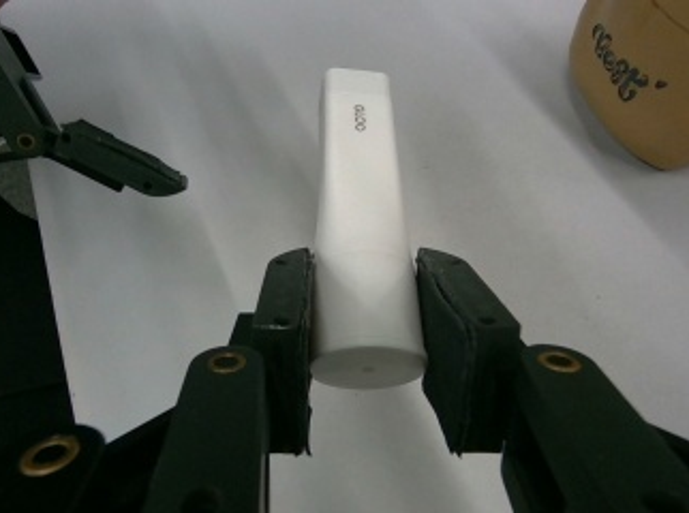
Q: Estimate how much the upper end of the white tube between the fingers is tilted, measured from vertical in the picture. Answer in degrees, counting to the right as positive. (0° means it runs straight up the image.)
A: -3
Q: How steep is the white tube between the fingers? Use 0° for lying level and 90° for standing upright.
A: 7°
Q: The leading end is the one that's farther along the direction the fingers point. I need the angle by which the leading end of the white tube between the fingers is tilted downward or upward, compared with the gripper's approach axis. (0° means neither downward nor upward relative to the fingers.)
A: 42° up
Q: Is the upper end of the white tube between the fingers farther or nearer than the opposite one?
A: farther
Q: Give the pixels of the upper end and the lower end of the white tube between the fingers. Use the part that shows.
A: (353, 68) and (368, 387)
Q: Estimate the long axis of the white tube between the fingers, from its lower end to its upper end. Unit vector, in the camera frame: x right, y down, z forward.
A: (-0.02, -0.86, 0.51)
